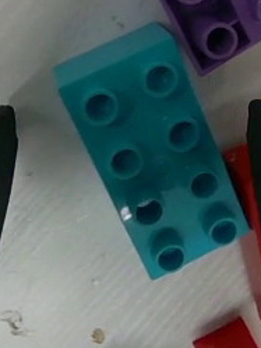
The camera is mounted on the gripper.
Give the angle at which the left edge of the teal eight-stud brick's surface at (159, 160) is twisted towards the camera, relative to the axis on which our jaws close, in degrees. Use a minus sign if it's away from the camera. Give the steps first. Normal (right, down, forward): (0.21, 0.44, -0.87)
Line between the fingertips: (1.00, -0.01, -0.05)
Result: 14
